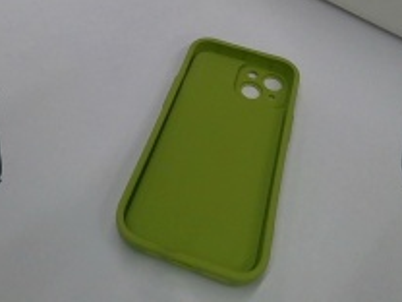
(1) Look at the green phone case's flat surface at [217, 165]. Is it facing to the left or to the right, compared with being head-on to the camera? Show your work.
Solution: Normal (right, down, forward): (0.15, -0.54, -0.83)
Result: To the right.
